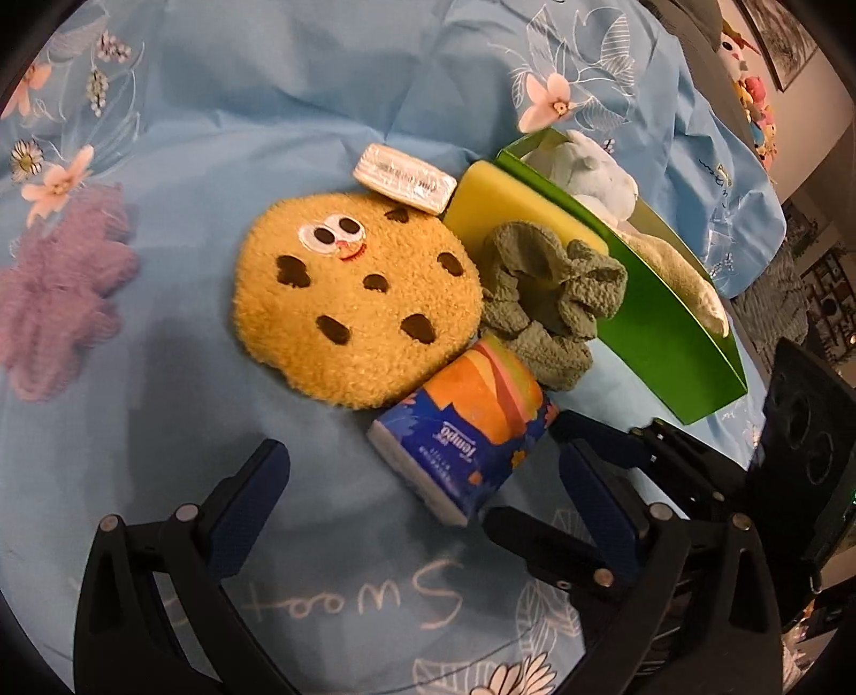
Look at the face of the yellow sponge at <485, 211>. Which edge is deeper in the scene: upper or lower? The lower edge.
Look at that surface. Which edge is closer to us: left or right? The right edge.
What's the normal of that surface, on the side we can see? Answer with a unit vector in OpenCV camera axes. [-0.47, 0.62, -0.63]
